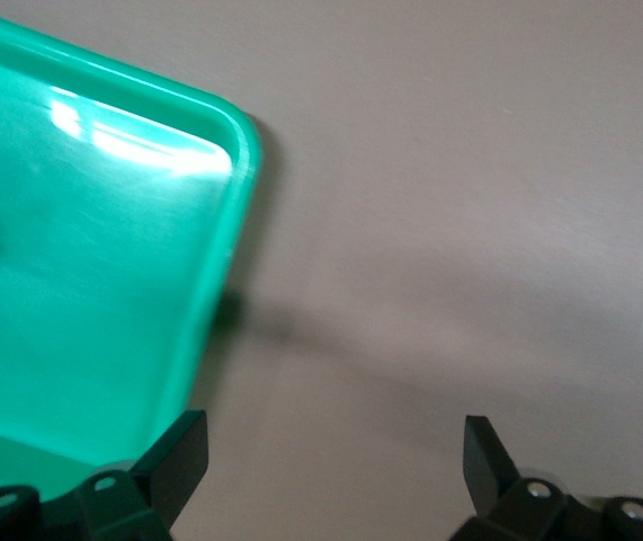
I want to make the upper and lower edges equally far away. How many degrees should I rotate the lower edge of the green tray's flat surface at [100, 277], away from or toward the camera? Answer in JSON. {"turn": "toward", "degrees": 10}
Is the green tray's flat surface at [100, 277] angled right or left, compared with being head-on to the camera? left
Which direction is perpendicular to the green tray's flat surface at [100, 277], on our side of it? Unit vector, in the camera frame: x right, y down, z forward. (-0.10, 0.13, -0.99)
